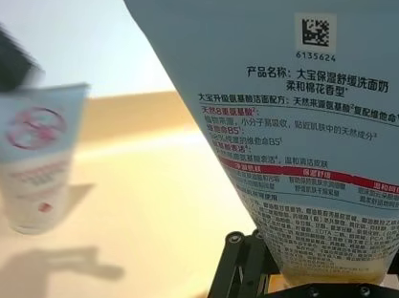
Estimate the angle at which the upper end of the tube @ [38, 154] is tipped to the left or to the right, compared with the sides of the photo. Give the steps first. Ends: upper [43, 78]; lower [32, 233]
Result: Right by 4 degrees
